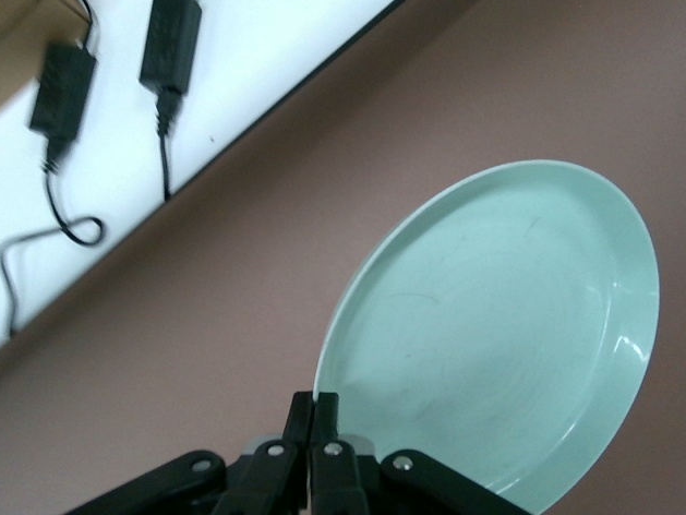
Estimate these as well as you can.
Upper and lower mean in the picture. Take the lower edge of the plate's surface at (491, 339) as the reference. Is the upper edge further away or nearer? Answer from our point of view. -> Nearer.
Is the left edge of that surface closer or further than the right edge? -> Closer.
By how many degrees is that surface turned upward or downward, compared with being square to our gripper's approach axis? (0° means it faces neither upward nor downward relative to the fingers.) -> Downward by 9 degrees.
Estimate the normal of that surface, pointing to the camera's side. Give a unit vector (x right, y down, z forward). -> (0.32, 0.22, -0.92)
